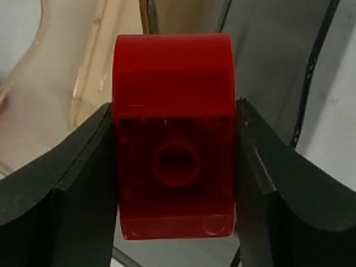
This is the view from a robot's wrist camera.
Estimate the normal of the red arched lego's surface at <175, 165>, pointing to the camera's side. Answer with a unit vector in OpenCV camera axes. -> x=0.01, y=0.37, z=-0.93
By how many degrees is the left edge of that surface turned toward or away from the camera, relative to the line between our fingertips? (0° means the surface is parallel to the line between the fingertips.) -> 3 degrees toward the camera
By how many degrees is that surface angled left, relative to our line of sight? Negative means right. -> 0
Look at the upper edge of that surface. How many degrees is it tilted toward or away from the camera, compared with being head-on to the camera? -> 25 degrees toward the camera
